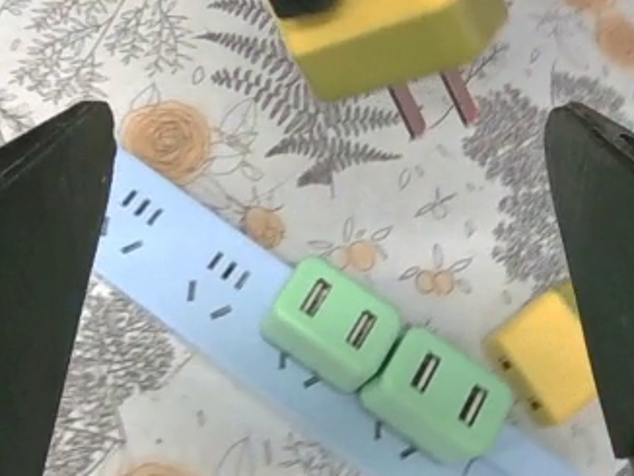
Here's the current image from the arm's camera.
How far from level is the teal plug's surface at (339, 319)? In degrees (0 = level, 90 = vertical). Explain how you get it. Normal (right, down, forward): x=0.14, y=-0.24, z=-0.96
Up: x=0.15, y=-0.27, z=-0.95
Result: 2 deg
